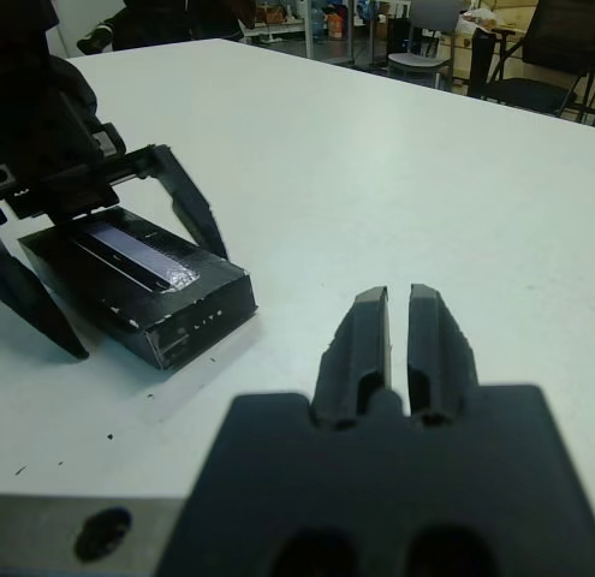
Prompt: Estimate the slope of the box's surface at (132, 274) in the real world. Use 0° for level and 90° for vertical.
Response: 1°

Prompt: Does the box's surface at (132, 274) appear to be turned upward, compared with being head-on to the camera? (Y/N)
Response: Y

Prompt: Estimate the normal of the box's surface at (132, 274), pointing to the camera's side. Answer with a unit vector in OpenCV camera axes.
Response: x=-0.13, y=-0.74, z=-0.66

